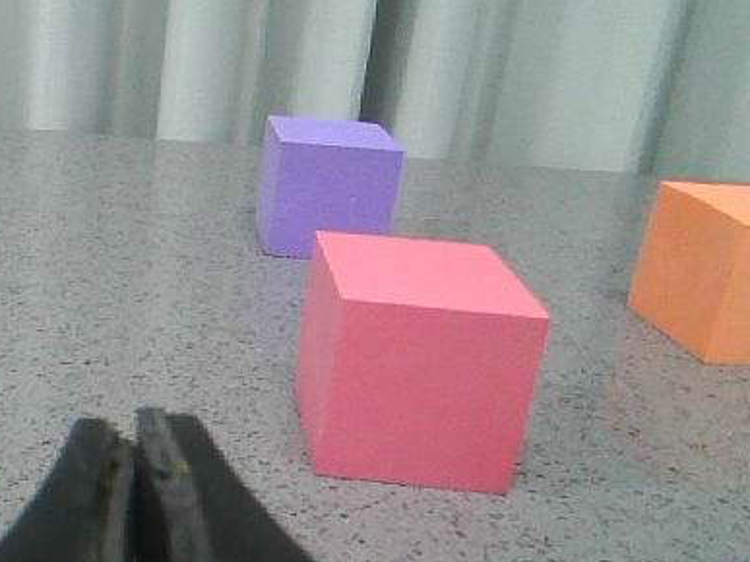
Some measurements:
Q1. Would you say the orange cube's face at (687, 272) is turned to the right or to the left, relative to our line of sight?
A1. to the left

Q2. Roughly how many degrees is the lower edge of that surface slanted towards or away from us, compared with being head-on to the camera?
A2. 3 deg towards us

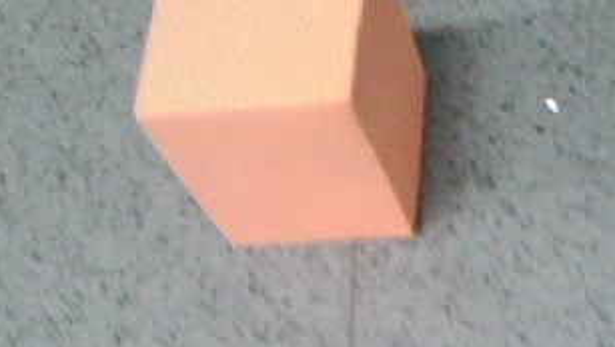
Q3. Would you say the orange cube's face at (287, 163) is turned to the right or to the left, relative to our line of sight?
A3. to the left

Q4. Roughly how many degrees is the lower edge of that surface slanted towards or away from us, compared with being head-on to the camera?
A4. 54 deg away from us

